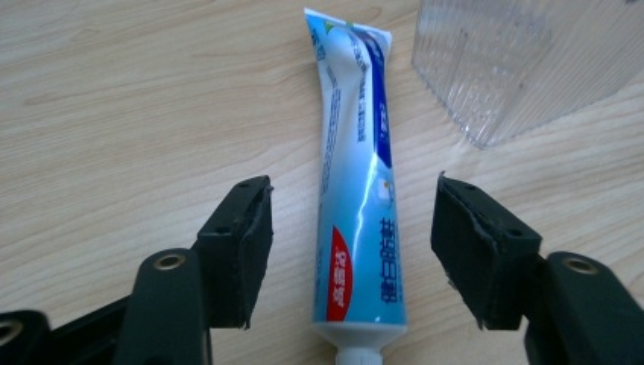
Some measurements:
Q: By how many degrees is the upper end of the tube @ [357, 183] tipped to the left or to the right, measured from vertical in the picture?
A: Left by 2 degrees
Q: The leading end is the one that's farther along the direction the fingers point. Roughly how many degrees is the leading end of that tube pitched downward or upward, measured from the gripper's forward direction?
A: Up by 44 degrees
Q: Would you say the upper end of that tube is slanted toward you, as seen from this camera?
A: No
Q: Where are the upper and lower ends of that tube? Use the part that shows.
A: [350, 3] and [364, 364]
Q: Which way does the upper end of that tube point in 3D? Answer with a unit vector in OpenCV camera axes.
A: (0.02, -0.88, 0.48)
